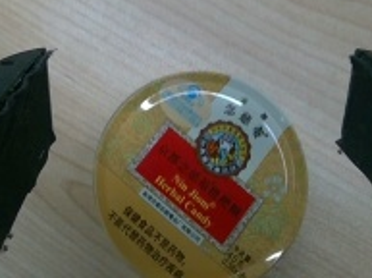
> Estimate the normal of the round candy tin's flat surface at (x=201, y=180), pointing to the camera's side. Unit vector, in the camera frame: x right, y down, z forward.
[0.09, -0.08, -0.99]
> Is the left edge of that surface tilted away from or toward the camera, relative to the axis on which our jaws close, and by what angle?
1 degree toward
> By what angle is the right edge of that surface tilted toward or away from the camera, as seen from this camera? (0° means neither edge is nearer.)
7 degrees away
